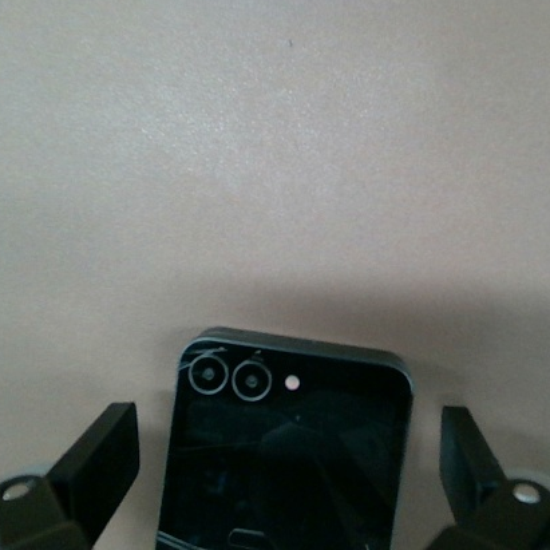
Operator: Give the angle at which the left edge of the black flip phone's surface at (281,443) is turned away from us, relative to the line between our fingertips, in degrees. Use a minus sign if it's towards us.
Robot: 3
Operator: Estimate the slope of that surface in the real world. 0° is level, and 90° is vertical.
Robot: 1 degree.
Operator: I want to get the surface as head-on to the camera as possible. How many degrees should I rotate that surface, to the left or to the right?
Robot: Turn it to the right by 8 degrees.
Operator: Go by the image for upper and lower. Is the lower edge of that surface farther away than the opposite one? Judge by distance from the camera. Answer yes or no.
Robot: Yes.
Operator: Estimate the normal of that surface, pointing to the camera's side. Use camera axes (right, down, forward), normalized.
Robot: x=-0.14, y=0.11, z=-0.98
